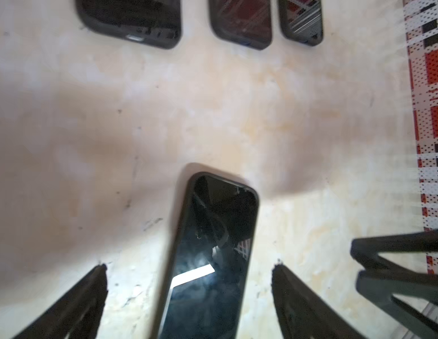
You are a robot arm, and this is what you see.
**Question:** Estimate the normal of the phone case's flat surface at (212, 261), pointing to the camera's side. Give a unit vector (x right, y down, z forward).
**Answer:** x=0.57, y=-0.02, z=-0.82

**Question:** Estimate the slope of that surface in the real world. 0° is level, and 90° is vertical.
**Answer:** 2 degrees

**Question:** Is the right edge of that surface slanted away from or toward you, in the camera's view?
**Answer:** away from me

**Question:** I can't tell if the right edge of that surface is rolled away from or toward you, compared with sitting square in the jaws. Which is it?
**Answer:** away from me

